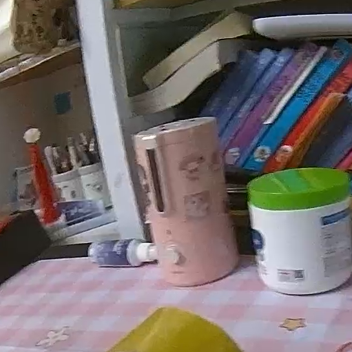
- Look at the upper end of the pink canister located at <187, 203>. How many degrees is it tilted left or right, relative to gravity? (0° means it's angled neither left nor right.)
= 0°
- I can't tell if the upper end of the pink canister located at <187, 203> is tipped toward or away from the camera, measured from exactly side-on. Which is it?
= toward the camera
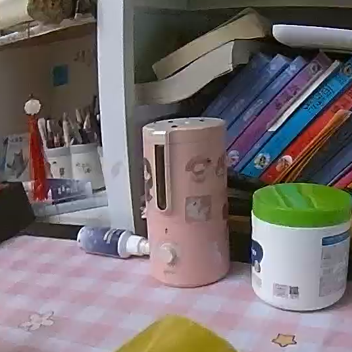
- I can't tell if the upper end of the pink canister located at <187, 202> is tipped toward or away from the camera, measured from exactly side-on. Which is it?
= toward the camera
